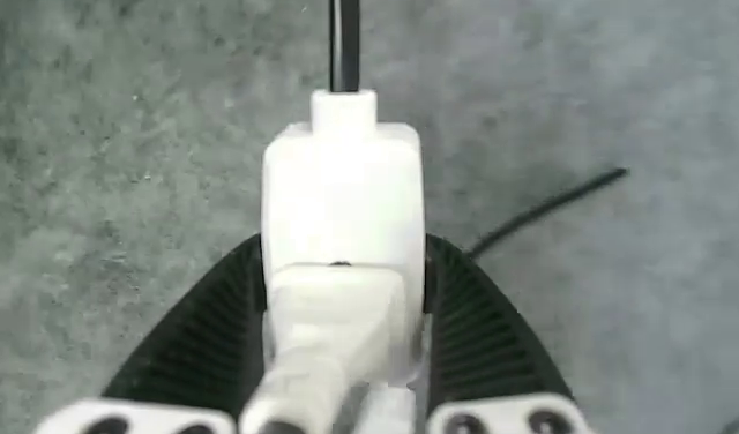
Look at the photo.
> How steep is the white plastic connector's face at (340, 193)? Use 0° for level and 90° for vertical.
14 degrees
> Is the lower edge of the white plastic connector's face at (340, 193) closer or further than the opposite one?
further
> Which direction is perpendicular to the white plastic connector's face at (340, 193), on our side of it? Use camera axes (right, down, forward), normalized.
x=0.02, y=0.24, z=-0.97
